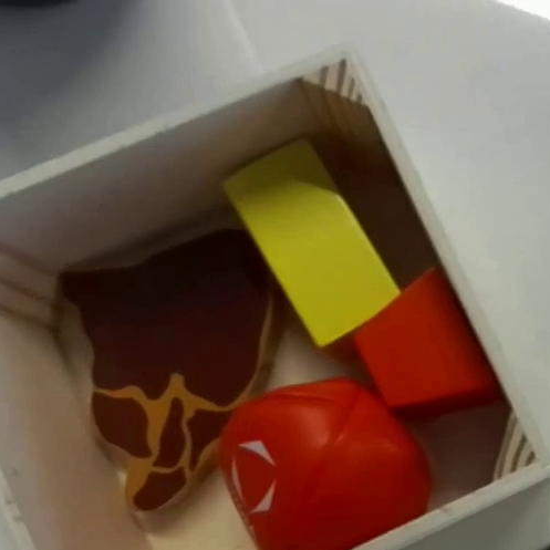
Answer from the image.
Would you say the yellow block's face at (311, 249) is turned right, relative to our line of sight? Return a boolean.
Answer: false
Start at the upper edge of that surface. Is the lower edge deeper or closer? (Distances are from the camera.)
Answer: closer
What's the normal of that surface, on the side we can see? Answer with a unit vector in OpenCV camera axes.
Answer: [-0.30, -0.24, -0.92]
